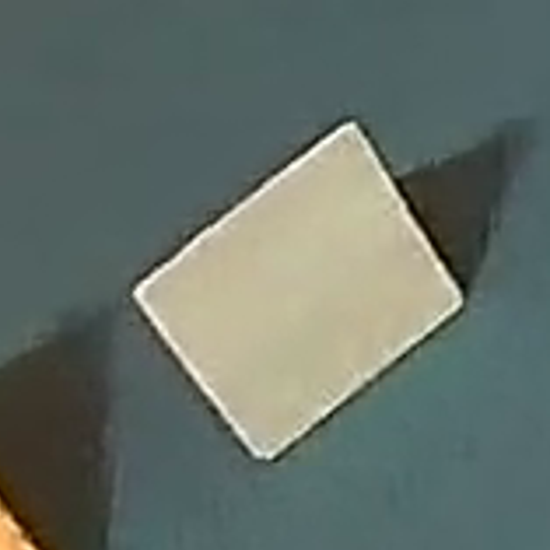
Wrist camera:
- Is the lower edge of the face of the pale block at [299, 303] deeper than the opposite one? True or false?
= True
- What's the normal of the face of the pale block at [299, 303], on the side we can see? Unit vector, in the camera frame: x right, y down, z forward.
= (0.27, 0.48, -0.84)
